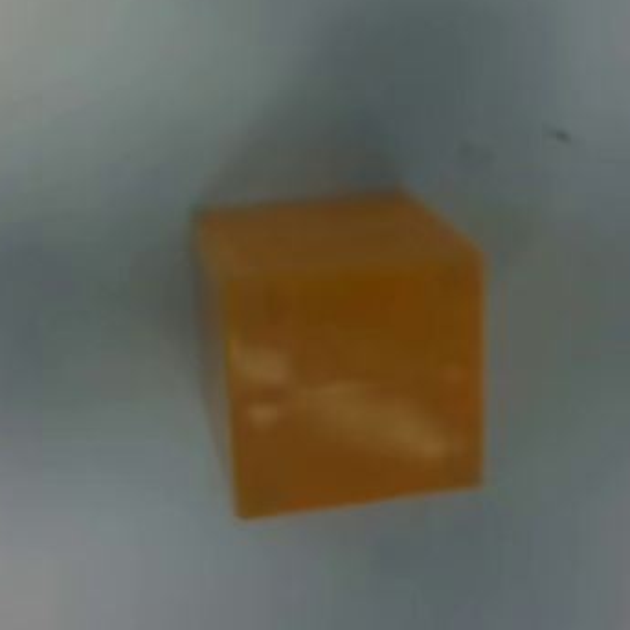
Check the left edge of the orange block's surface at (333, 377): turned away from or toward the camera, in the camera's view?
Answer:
toward the camera
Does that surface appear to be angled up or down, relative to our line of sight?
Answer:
down
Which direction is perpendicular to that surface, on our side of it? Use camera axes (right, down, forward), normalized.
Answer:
x=0.22, y=0.31, z=-0.93
